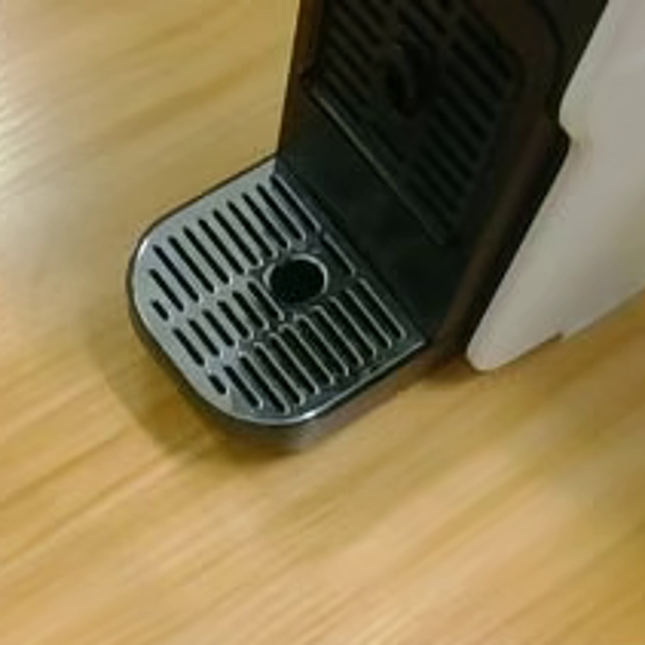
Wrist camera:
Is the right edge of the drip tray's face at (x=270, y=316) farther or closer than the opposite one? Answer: farther
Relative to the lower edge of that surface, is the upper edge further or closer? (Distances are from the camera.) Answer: further
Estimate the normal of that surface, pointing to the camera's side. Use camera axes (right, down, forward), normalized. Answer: [0.17, -0.57, -0.81]
